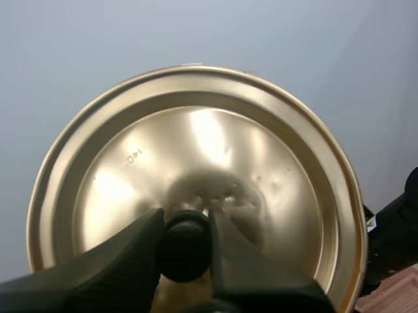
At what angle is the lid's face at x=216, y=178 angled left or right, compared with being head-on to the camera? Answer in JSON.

{"direction": "left", "degrees": 2}

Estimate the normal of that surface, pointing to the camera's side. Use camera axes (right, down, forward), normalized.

x=-0.07, y=-0.01, z=-1.00

